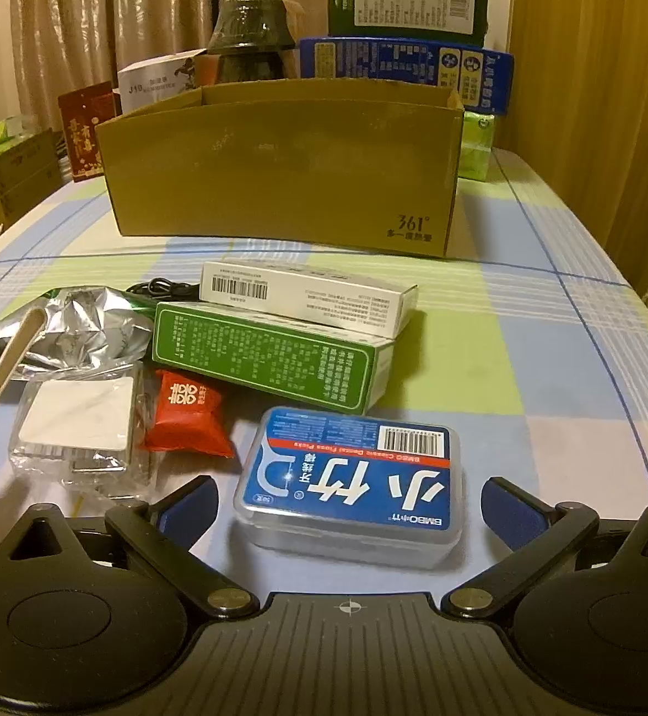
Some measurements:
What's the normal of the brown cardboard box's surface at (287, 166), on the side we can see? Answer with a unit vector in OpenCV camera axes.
x=-0.25, y=0.68, z=-0.69
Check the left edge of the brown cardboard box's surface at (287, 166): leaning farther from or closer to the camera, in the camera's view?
farther
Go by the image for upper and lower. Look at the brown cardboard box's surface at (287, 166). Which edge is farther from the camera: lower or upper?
lower
